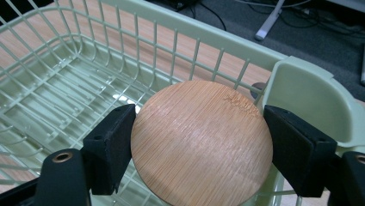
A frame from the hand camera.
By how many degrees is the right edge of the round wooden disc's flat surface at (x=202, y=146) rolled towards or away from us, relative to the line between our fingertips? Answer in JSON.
{"direction": "away", "degrees": 2}

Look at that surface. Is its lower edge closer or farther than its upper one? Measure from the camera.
Closer

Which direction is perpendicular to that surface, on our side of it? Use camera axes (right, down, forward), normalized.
[0.05, -0.50, -0.86]

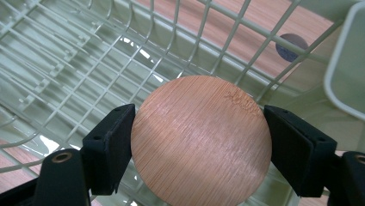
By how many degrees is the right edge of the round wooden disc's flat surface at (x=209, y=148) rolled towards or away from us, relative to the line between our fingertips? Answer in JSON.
{"direction": "away", "degrees": 4}

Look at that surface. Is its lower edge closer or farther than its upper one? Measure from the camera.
Closer

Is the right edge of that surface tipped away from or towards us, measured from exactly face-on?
Away

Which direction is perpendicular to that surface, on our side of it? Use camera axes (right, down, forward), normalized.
[0.08, -0.38, -0.92]

